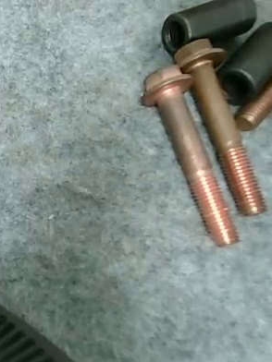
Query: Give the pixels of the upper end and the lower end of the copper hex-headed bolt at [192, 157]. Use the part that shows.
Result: [156, 71] and [228, 244]
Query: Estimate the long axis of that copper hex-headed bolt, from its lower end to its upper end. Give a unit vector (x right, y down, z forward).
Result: x=-0.33, y=-0.92, z=0.21
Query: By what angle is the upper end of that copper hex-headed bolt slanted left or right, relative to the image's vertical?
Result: 22 deg left.
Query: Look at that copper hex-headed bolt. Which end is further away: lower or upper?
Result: Upper.
